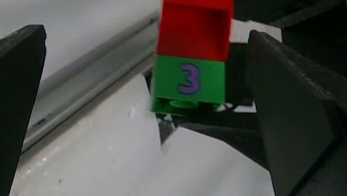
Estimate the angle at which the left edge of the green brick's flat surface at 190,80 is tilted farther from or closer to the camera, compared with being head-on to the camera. Closer by 6 degrees
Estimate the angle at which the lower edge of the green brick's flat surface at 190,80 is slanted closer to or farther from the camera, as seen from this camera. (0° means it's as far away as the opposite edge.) Closer by 2 degrees
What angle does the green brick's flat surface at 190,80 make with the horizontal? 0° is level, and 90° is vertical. 50 degrees
